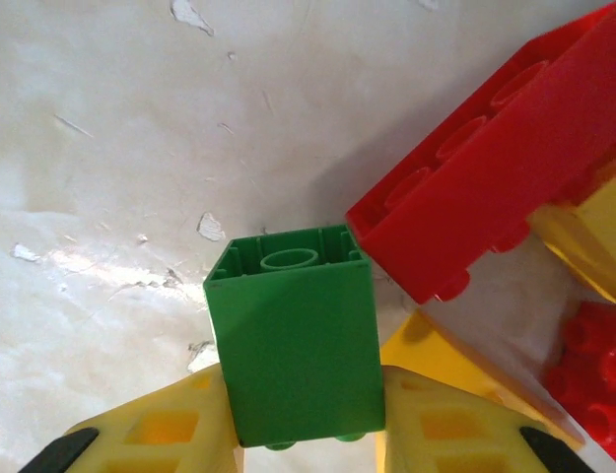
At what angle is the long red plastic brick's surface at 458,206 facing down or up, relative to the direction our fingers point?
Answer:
12° up.
